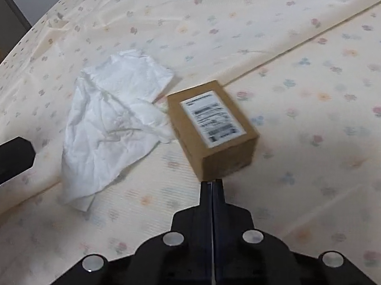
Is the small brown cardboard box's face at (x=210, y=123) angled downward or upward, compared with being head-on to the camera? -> upward
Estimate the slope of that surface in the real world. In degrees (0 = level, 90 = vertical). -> 12°
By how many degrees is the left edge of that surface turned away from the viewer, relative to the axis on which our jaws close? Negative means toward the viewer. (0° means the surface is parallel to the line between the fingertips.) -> 3
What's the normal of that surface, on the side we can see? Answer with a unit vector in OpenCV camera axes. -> (-0.10, -0.56, -0.82)
